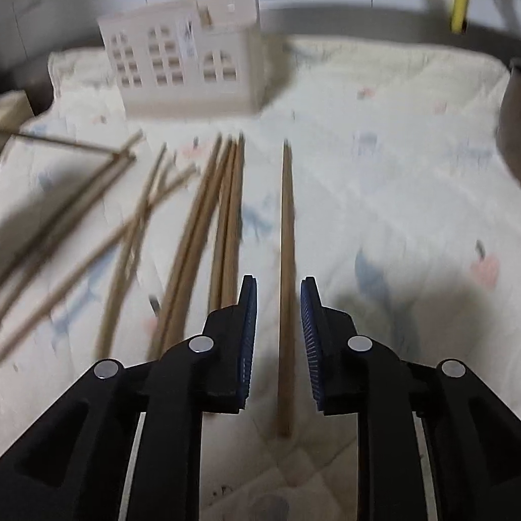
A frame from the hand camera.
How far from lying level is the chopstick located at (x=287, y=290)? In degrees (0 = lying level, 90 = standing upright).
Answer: 0°.
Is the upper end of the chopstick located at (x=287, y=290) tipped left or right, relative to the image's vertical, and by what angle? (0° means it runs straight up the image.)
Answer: 0°.
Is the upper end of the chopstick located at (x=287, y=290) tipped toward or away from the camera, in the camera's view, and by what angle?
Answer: 40° away from the camera.
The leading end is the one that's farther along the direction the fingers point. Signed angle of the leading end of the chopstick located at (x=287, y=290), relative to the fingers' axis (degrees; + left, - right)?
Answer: -2
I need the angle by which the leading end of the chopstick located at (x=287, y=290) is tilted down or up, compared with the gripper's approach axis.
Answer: 29° up.
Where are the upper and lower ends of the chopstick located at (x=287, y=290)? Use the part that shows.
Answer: (x=287, y=141) and (x=284, y=436)
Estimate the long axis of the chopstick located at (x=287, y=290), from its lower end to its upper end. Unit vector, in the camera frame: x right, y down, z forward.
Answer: (0.06, -0.80, 0.59)
